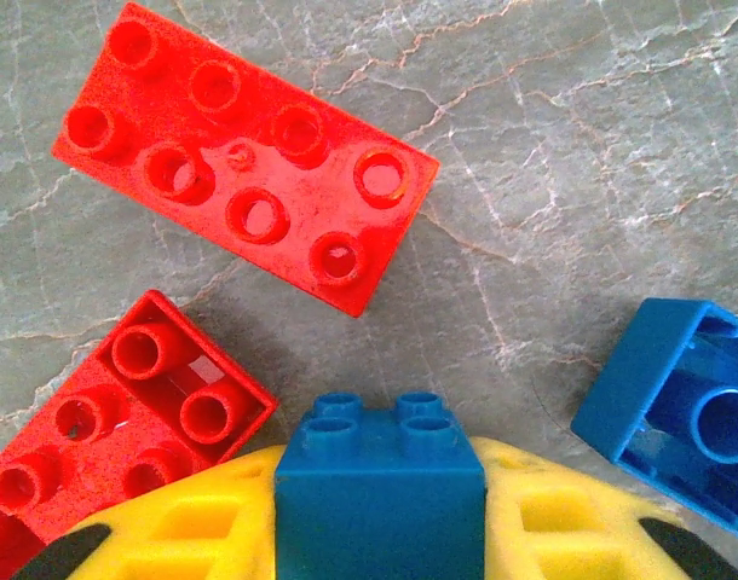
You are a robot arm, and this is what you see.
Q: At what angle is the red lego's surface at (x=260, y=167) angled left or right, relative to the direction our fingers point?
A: Right by 1 degree
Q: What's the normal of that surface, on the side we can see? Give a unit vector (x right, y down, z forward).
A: [-0.04, 0.02, -1.00]
